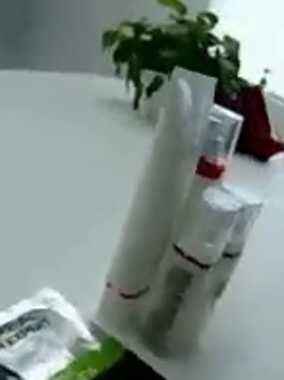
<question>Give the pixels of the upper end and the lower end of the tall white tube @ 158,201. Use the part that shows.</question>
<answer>199,73 and 108,327</answer>
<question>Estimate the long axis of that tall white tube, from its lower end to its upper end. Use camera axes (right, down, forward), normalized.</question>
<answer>[0.32, -0.90, -0.31]</answer>
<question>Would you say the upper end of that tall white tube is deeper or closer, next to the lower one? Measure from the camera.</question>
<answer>closer</answer>
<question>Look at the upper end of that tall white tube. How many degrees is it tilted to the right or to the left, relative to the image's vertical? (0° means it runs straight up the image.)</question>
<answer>20 deg right</answer>
